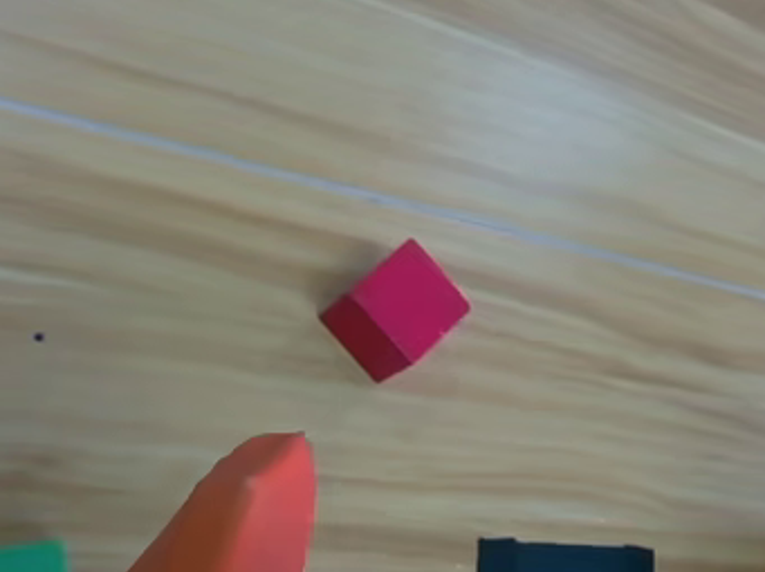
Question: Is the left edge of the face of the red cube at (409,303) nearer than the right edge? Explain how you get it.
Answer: Normal (right, down, forward): (0.34, -0.29, -0.89)
Result: yes

